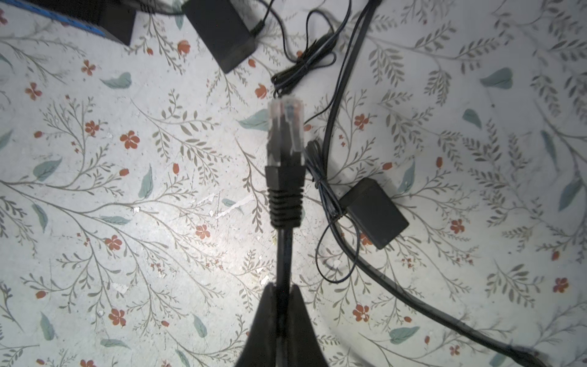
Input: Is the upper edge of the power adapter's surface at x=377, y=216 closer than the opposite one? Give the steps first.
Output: Normal (right, down, forward): (0.07, 0.12, -0.99)
Result: Yes.
